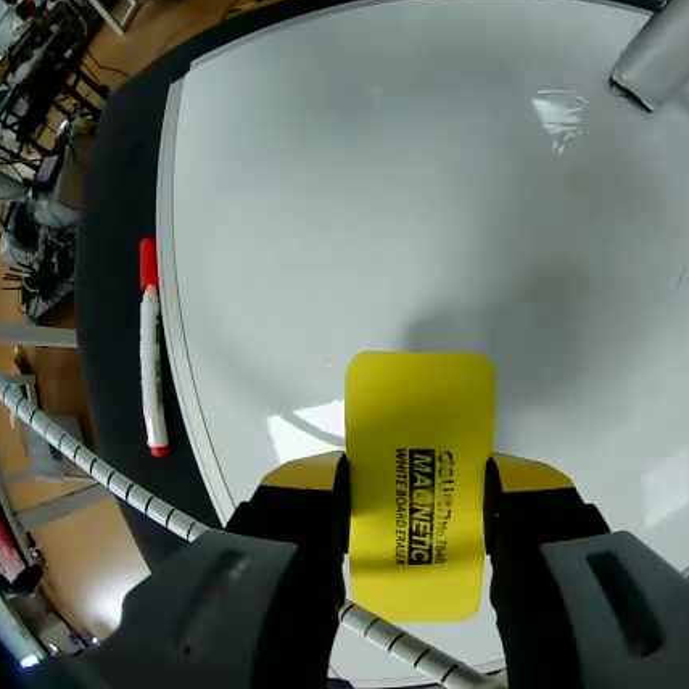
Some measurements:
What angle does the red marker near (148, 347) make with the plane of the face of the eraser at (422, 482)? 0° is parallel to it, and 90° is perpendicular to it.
7°
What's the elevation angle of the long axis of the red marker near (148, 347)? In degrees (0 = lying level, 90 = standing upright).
1°
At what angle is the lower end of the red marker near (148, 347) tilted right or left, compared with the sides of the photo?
Right by 2°
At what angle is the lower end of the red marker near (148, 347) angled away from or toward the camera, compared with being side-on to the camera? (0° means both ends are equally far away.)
Toward the camera by 3°
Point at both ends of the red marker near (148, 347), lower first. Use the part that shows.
(161, 456) and (153, 237)
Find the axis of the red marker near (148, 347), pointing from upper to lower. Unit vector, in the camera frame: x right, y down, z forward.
[0.07, 1.00, -0.04]
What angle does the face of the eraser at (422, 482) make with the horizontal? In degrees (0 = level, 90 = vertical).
9°
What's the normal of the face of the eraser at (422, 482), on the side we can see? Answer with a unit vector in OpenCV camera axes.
[-0.17, -0.15, -0.97]
